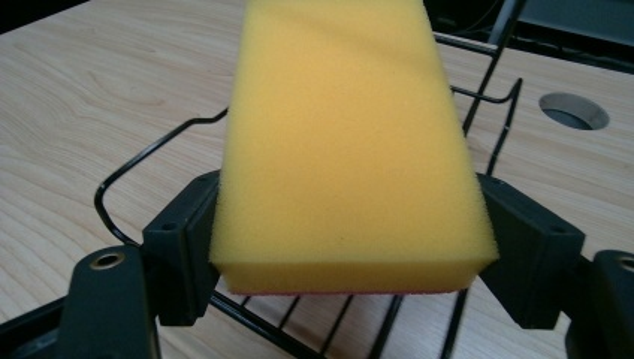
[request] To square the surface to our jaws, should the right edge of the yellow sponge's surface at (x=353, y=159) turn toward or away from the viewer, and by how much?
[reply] turn it 1° toward the viewer
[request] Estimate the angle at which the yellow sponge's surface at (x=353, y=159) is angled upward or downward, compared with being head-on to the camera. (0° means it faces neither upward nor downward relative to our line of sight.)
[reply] 31° up
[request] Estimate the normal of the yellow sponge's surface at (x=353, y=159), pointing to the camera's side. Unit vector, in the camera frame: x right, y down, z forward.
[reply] x=0.02, y=-0.46, z=-0.89
